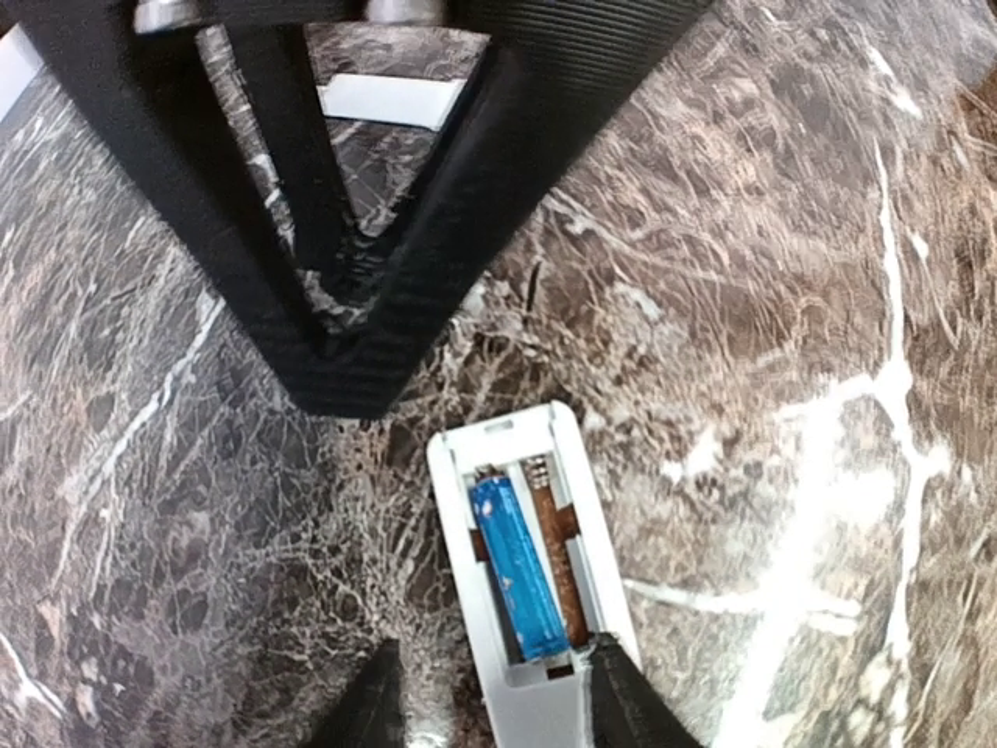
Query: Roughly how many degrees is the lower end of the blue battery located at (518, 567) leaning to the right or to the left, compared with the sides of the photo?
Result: Right by 19°.
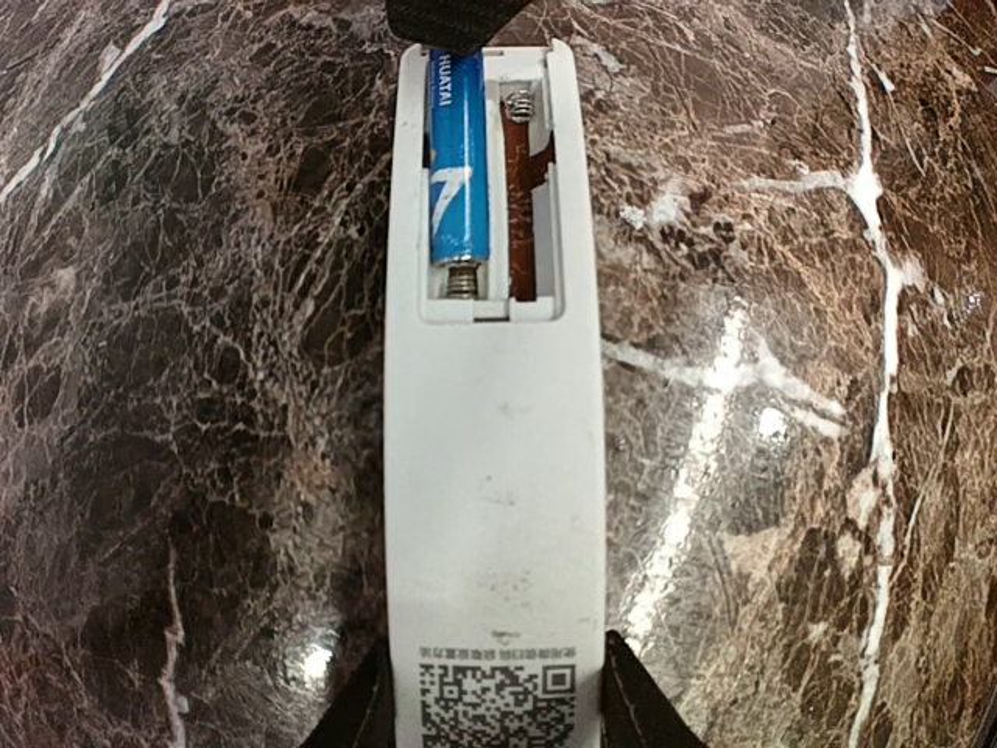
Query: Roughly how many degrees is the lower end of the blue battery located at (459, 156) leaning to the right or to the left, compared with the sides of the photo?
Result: Right by 1°.
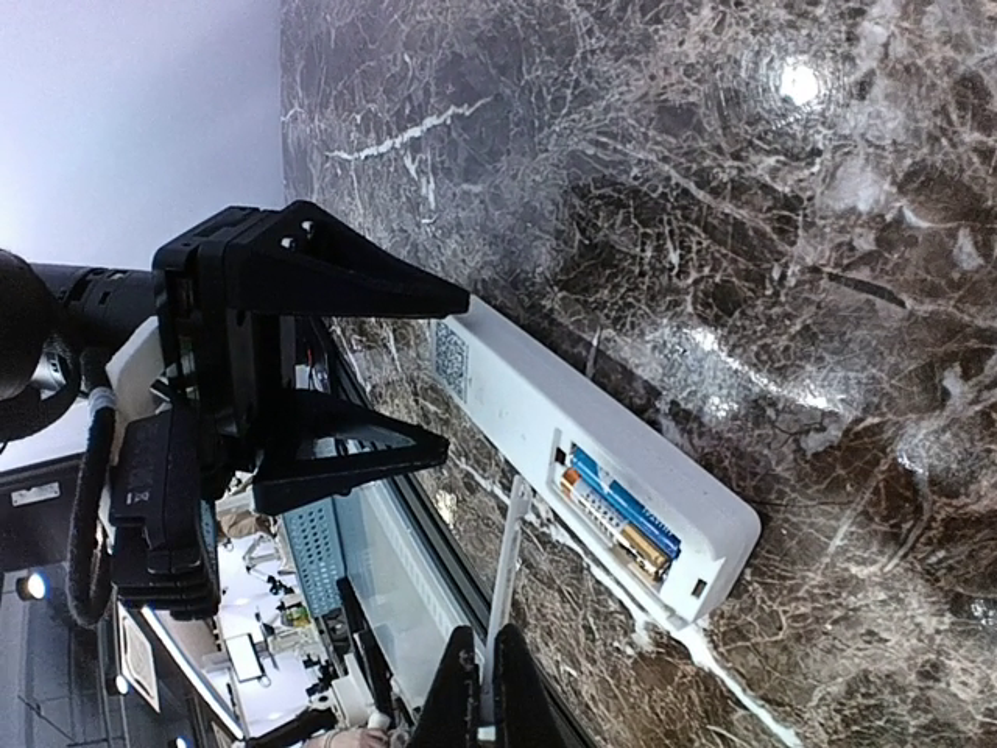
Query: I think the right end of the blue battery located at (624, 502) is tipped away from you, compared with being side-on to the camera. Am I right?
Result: No.
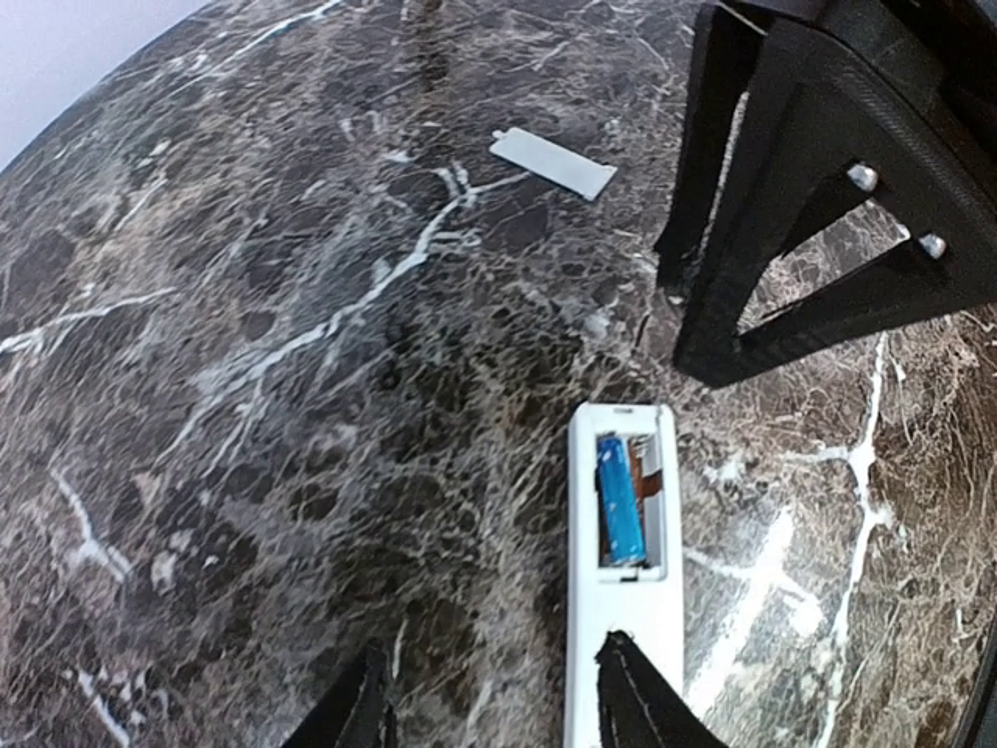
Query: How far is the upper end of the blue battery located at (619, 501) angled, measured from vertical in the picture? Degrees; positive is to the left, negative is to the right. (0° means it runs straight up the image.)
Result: 10
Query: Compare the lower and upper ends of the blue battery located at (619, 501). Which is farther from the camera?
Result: Upper.
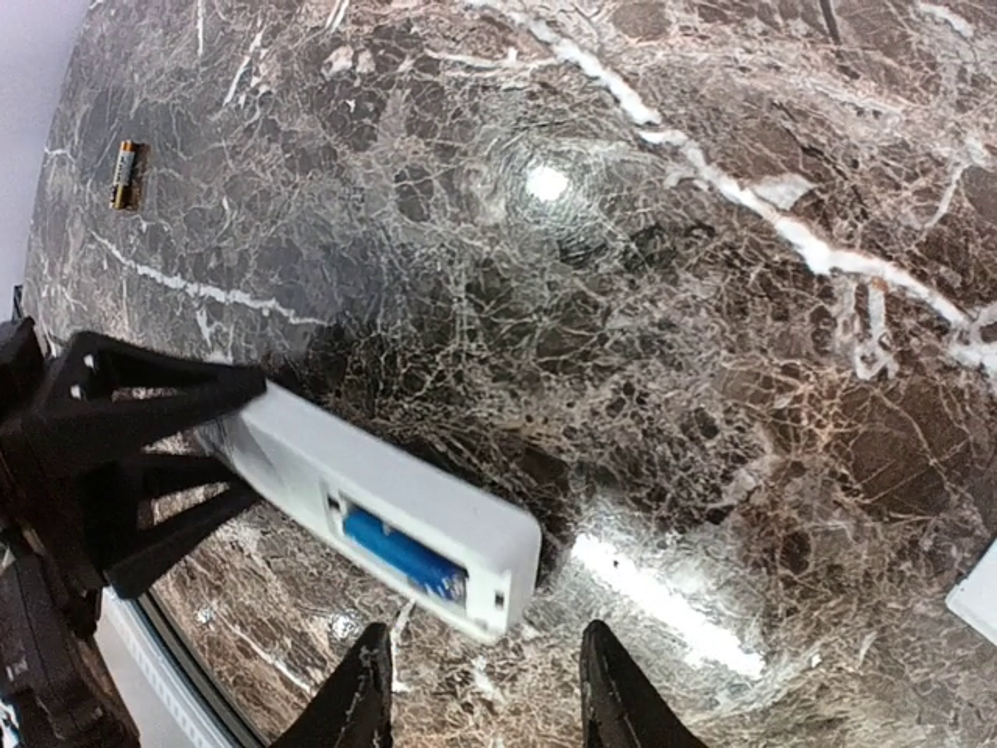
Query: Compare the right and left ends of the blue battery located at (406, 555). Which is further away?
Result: Left.
